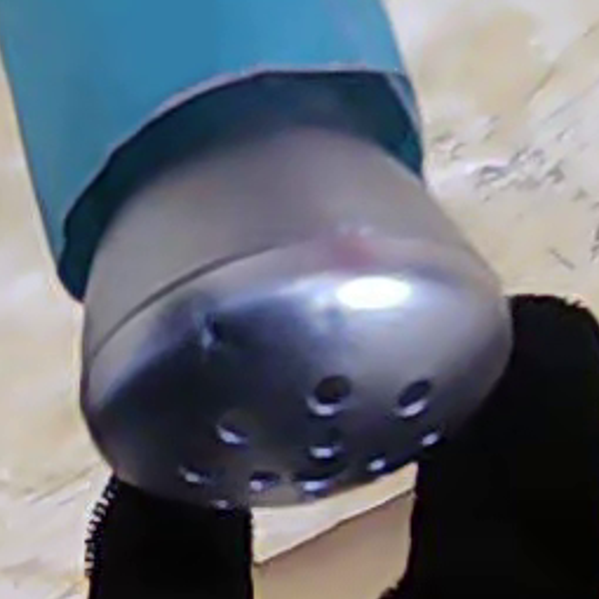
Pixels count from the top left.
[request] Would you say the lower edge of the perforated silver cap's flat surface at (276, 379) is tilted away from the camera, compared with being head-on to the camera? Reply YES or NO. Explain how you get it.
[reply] Normal (right, down, forward): [0.20, 0.70, -0.69]
Result: YES
